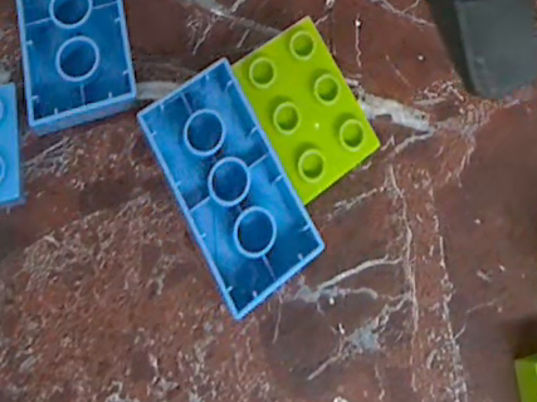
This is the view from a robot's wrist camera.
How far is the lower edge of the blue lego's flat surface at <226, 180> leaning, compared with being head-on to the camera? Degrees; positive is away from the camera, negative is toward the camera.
-7
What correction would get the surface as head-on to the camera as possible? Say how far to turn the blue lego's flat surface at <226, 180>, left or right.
Turn it 3 degrees left
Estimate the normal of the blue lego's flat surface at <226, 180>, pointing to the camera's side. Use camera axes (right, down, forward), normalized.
x=0.09, y=-0.10, z=-0.99
